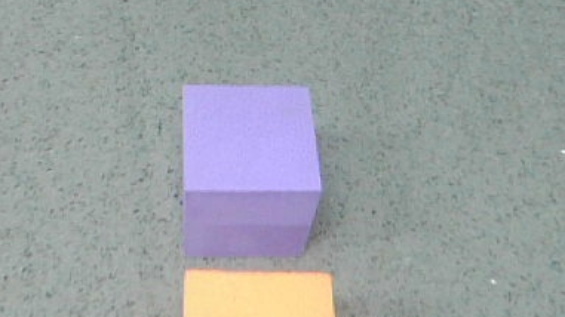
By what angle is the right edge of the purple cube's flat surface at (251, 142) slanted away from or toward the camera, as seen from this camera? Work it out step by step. Normal (right, down, forward): x=0.11, y=-0.60, z=-0.79
Result: 5 degrees away
